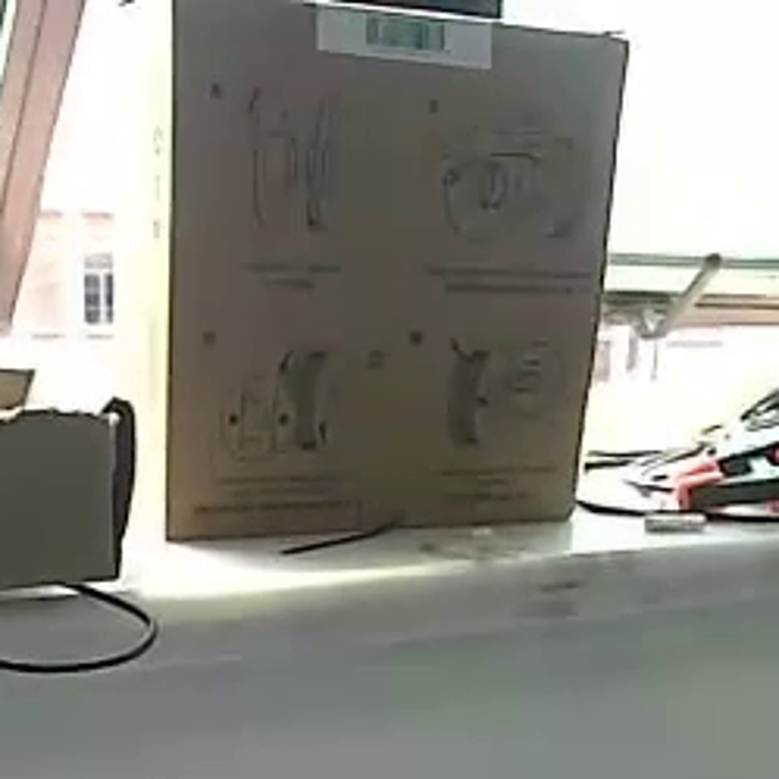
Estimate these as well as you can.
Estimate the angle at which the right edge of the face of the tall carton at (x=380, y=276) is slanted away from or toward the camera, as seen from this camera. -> away by 27°
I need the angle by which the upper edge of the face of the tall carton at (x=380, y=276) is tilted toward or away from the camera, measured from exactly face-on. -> toward by 2°
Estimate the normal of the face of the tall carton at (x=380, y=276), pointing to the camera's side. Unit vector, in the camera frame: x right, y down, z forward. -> (0.47, 0.09, -0.88)
